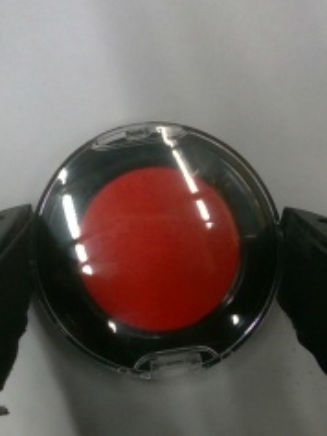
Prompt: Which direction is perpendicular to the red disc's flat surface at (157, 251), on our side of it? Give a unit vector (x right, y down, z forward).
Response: (0.11, -0.06, -0.99)

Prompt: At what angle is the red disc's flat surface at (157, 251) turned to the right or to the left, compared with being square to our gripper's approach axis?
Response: 1° to the left.

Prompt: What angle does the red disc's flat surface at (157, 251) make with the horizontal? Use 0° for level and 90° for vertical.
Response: 0°.

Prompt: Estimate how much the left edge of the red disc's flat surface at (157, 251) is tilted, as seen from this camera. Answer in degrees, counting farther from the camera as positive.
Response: -5

